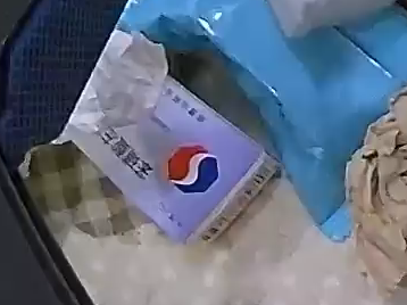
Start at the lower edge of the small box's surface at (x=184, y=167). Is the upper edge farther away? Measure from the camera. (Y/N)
Y

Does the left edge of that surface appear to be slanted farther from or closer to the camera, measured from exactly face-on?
Farther.

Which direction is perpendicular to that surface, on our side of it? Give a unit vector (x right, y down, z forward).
[-0.33, -0.25, -0.91]

